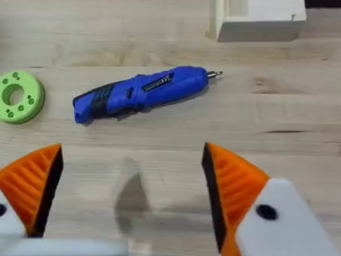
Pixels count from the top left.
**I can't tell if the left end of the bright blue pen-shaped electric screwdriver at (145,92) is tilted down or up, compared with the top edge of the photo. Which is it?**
down

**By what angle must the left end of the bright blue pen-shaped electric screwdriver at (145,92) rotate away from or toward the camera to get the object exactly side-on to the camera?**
0 deg

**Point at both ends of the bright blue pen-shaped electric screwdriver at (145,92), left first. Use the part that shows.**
(72,111) and (222,72)

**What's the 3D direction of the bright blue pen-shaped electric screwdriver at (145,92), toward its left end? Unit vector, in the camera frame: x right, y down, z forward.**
[-0.97, 0.24, -0.05]

